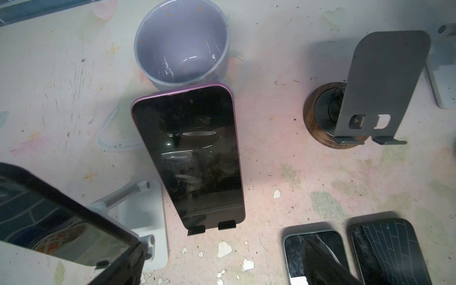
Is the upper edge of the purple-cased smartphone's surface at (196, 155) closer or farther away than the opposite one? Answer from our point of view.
Closer.
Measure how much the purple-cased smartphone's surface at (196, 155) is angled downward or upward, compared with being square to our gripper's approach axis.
9 degrees downward.
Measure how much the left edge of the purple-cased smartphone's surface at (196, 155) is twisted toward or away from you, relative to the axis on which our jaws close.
3 degrees toward me.
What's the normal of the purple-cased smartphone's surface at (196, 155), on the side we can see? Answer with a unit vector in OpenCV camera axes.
x=0.09, y=0.51, z=-0.85
